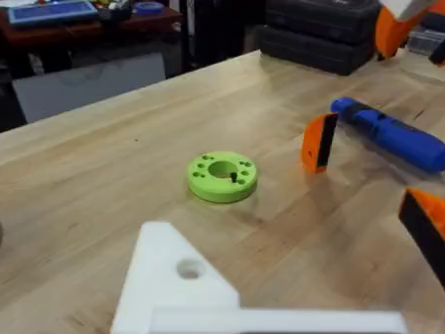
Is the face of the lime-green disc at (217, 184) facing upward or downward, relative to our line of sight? Up
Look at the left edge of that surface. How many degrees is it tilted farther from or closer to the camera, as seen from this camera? 1 deg farther
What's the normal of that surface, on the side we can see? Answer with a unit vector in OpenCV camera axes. x=0.00, y=-0.81, z=-0.59
